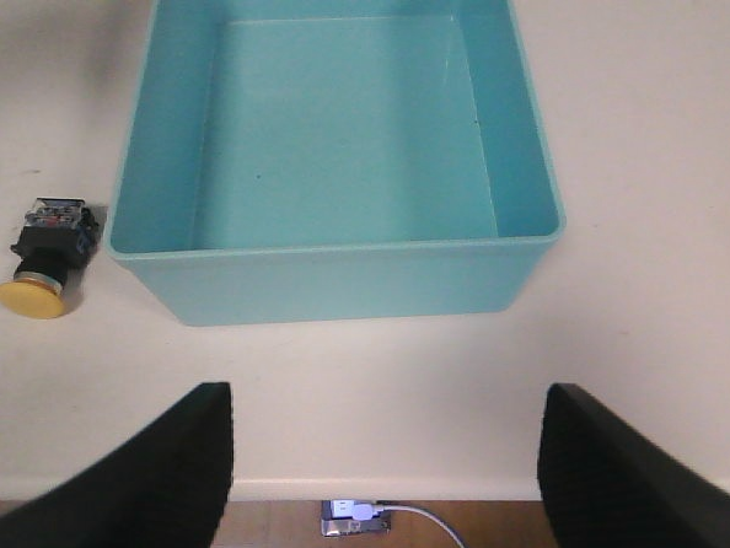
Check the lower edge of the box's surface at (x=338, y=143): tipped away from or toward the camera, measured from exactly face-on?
toward the camera
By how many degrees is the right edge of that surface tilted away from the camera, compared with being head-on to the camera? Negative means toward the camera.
-5
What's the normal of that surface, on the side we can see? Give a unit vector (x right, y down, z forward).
x=-0.03, y=-0.49, z=-0.87
